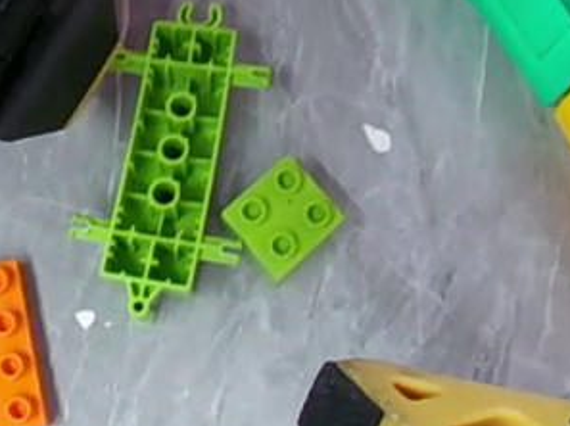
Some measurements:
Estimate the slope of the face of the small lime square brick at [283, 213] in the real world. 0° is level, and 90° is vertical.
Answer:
1 degree
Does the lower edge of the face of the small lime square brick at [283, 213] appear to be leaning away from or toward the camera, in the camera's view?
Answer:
toward the camera
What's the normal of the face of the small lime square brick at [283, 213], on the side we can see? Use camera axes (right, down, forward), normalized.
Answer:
(0.06, -0.24, -0.97)
